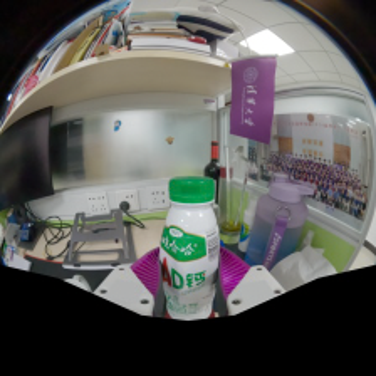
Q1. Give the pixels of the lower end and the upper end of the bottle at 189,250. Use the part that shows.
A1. 188,319 and 190,177

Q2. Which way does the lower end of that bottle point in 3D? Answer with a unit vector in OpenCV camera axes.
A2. (-0.01, 1.00, 0.01)

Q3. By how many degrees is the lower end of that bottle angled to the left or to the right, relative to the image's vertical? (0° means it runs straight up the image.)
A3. 1° to the left

